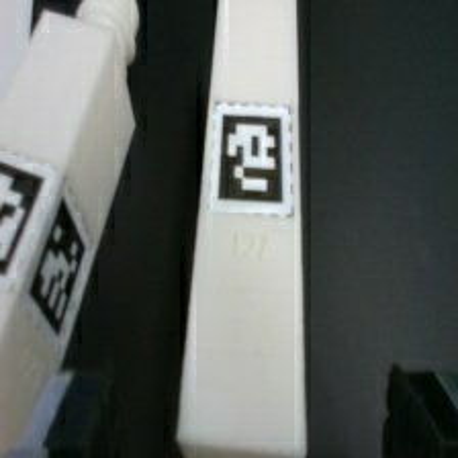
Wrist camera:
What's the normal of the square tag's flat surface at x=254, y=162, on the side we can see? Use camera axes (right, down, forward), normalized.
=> x=-0.02, y=-0.55, z=-0.84
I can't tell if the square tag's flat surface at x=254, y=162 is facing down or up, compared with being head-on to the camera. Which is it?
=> Up
